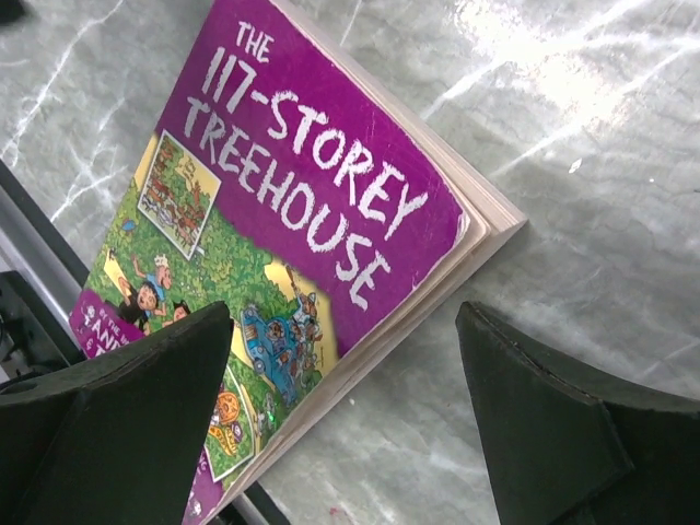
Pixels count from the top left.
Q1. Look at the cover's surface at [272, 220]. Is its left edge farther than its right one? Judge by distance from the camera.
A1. Yes.

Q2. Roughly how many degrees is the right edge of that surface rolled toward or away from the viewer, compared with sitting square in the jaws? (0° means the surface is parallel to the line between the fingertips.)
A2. 32 degrees toward the viewer.

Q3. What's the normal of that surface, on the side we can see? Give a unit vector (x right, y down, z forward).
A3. x=-0.56, y=0.12, z=-0.82

